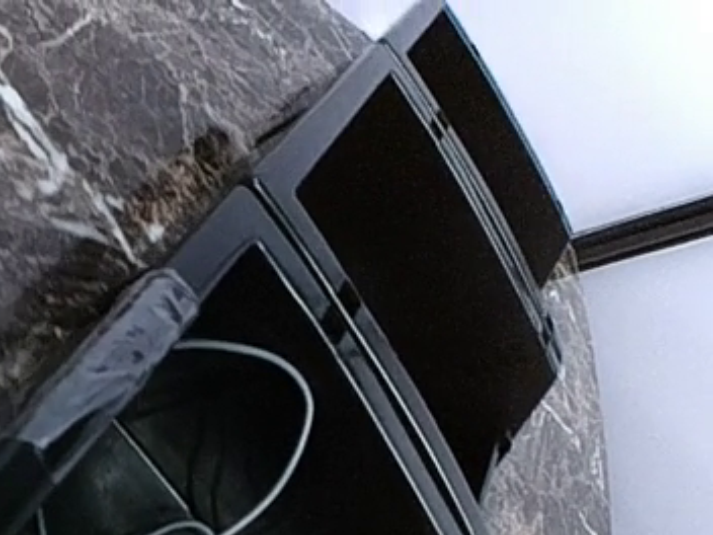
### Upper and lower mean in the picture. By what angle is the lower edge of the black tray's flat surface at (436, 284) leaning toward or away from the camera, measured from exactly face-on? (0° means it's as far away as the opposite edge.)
30° away

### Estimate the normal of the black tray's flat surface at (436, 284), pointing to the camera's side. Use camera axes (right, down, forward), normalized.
x=-0.18, y=0.48, z=-0.86

